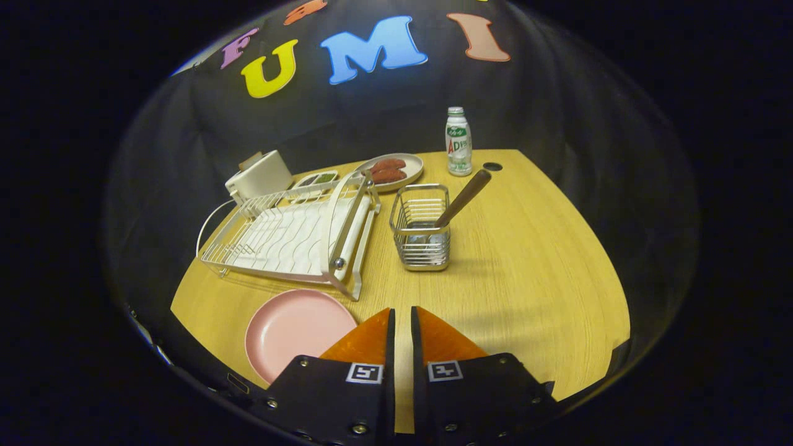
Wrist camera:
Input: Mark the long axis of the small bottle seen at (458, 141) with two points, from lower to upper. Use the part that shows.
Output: (460, 176) and (454, 106)
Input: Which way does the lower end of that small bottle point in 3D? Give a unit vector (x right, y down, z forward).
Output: (0.17, 0.79, 0.59)
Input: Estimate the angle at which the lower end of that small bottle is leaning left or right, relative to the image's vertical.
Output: Right by 5 degrees
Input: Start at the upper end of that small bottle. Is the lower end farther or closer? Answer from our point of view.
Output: Farther
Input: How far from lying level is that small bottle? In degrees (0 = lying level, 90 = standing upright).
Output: 85 degrees
